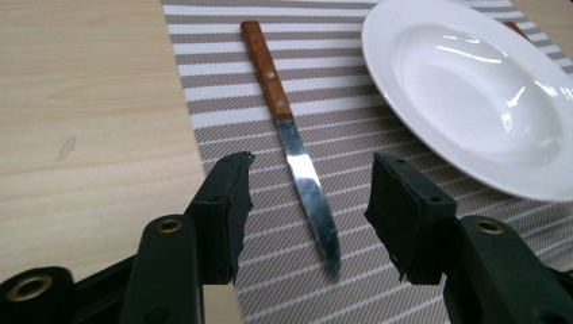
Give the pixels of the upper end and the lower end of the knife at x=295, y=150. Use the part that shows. x=247, y=20 and x=342, y=278
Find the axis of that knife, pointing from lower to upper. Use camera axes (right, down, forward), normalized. [-0.30, -0.87, 0.39]
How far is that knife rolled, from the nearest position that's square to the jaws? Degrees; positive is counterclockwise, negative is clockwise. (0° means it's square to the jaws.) 23
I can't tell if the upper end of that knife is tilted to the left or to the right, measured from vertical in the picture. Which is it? left
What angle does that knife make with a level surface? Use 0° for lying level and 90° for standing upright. 2°
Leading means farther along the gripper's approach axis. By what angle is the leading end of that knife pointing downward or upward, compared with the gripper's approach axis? 48° up
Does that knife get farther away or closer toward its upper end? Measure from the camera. farther away
